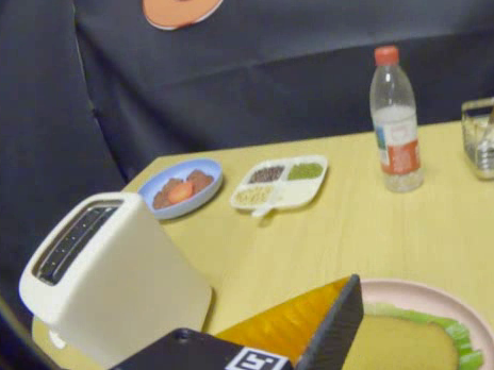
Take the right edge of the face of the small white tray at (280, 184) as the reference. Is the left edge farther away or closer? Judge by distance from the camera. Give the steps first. Normal (right, down, forward): (-0.33, -0.81, -0.48)
Result: Farther away
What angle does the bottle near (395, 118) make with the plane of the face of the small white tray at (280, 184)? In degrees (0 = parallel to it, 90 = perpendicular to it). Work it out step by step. Ends: upper (386, 45); lower (405, 191)
Axis, lower to upper (right, down, forward): (-0.28, -0.88, -0.38)
Other normal: (-0.33, -0.81, -0.48)
Result: 82°
